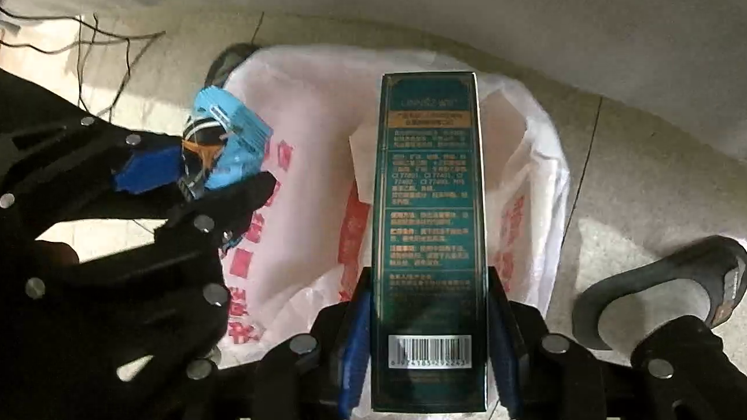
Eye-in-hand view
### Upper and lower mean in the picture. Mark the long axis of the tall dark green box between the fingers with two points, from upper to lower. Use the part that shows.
column 431, row 72 and column 425, row 413

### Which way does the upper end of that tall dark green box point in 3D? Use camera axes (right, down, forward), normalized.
(0.06, -0.96, 0.27)

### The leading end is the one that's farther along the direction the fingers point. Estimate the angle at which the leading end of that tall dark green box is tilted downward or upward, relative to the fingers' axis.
upward by 56 degrees

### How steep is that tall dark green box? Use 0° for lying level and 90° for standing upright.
20 degrees

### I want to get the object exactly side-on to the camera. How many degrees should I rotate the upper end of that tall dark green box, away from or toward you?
turn it toward me by 14 degrees

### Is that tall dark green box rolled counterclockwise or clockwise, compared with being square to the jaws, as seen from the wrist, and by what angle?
clockwise by 1 degree

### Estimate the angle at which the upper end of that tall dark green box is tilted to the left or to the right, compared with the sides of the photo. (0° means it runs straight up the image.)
to the right by 1 degree

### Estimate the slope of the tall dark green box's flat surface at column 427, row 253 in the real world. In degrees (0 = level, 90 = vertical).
21 degrees

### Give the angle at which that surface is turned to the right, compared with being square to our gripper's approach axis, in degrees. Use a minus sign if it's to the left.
0

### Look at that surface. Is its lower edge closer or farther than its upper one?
closer

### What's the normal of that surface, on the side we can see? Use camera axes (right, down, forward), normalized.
(-0.15, -0.28, -0.95)

